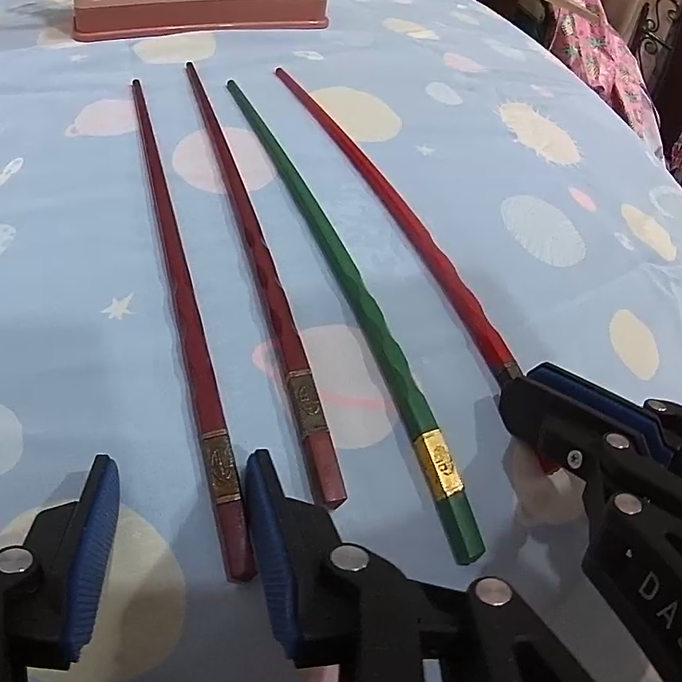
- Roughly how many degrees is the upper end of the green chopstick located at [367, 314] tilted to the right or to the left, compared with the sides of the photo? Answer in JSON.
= {"direction": "left", "degrees": 27}
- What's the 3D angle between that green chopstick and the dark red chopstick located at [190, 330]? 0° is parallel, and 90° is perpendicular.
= 3°
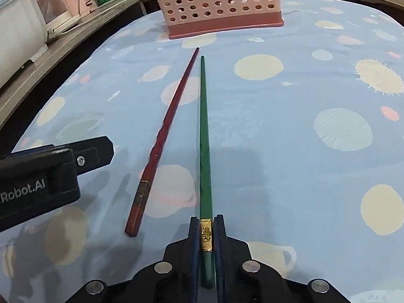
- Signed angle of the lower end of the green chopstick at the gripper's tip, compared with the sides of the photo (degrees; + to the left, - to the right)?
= -1
